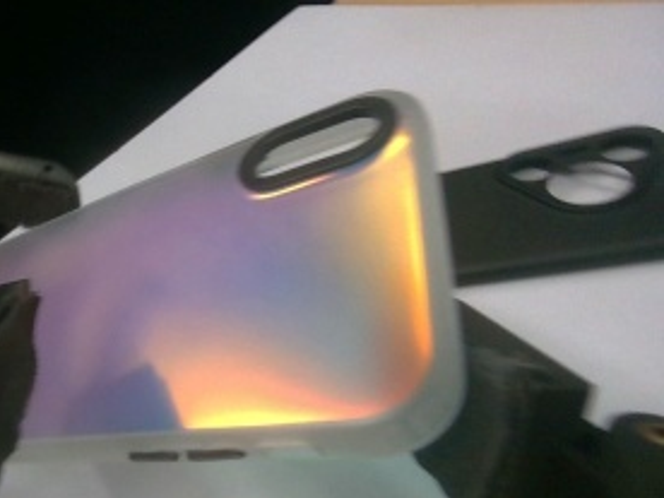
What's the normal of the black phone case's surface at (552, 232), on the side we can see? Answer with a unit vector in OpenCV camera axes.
x=-0.26, y=-0.67, z=-0.69
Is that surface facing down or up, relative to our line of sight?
Up
